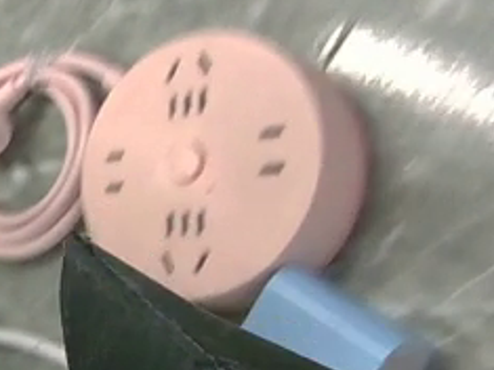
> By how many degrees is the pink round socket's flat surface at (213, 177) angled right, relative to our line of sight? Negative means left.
-34
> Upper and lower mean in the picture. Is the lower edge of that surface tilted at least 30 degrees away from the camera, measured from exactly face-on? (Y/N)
N
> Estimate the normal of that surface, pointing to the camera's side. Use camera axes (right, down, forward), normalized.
(-0.52, -0.19, -0.83)
